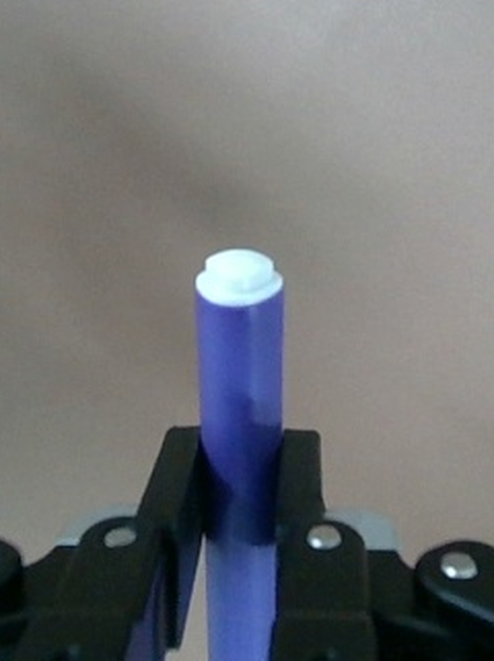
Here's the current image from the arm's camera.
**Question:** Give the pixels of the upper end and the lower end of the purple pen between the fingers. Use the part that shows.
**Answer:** [241, 250] and [240, 660]

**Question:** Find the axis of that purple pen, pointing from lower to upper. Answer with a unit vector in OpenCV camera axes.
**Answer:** x=0.00, y=-0.91, z=-0.42

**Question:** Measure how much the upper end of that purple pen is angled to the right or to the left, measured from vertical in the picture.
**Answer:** 0 degrees

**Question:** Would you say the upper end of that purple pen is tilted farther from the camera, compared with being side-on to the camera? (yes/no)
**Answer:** no

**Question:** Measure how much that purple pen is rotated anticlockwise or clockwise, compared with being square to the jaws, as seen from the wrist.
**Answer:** clockwise by 2 degrees

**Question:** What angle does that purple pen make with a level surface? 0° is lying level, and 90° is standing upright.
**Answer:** 2 degrees

